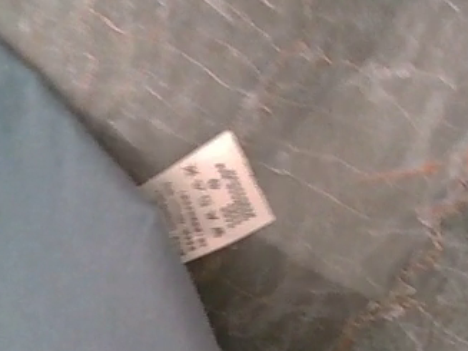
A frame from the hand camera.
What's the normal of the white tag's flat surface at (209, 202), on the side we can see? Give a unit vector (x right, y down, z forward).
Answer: x=-0.41, y=-0.06, z=-0.91
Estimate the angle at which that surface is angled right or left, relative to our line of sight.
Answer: Left by 27 degrees.
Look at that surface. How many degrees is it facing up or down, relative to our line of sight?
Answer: Up by 1 degree.
